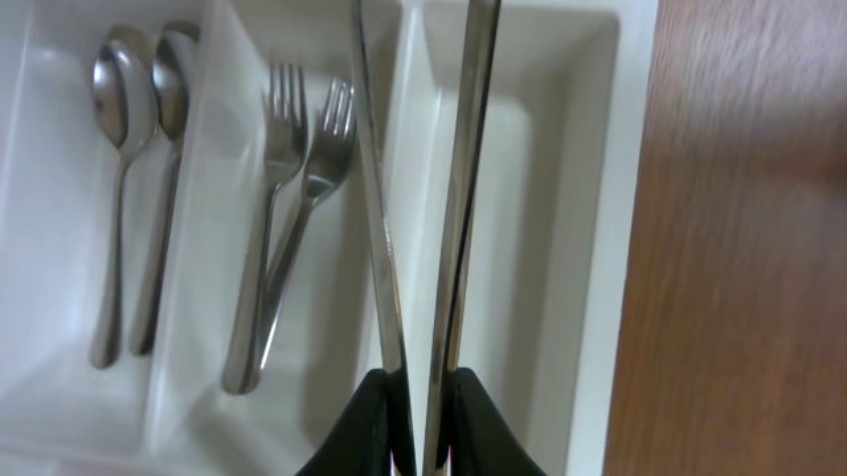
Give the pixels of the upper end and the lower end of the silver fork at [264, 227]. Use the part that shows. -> [296, 66] and [233, 393]
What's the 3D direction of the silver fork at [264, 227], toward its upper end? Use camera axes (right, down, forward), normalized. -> [0.19, -0.98, -0.01]
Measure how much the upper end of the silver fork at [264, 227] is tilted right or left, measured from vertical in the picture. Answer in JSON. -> {"direction": "right", "degrees": 11}
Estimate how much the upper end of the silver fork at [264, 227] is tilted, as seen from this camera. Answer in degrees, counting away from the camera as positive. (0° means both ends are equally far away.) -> -4
